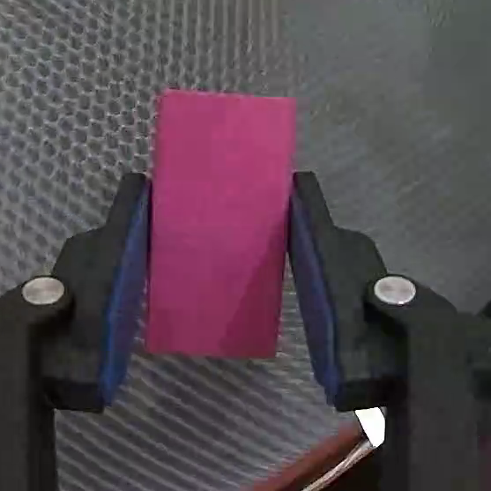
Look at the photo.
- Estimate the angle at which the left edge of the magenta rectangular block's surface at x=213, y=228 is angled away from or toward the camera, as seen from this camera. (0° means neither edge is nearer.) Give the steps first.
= Normal (right, down, forward): [0.09, 0.18, -0.98]
Result: 2 deg toward
